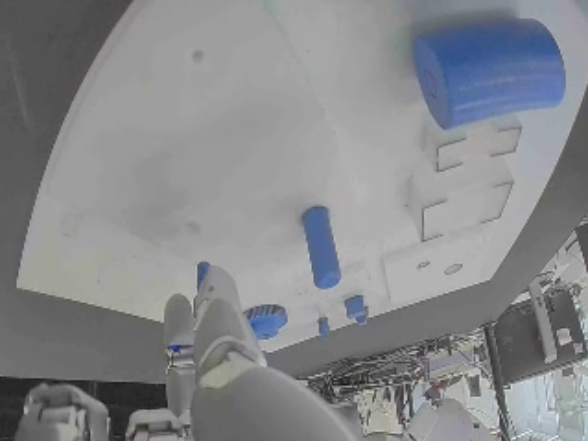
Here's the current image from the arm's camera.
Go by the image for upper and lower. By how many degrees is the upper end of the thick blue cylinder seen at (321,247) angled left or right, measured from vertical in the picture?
12 deg left
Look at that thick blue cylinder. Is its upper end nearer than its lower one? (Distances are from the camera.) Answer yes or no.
no
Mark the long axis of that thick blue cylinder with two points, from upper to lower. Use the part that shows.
(312,207) and (329,288)
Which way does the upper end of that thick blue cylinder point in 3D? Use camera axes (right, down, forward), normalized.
(-0.18, -0.78, 0.60)
